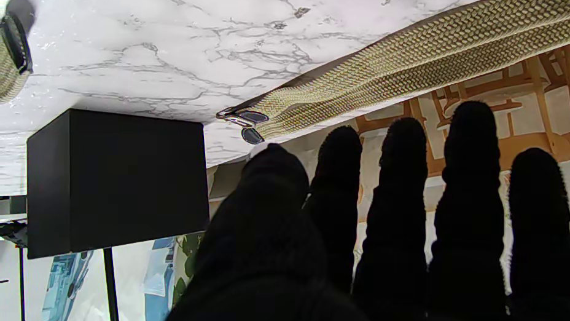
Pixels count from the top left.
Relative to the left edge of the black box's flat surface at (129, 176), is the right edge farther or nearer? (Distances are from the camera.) Farther.
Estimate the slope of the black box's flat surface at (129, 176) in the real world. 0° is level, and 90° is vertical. 89 degrees.
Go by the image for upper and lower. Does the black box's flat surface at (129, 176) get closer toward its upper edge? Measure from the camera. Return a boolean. False
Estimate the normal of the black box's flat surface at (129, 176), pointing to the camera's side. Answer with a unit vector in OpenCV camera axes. (0.70, -0.16, -0.69)
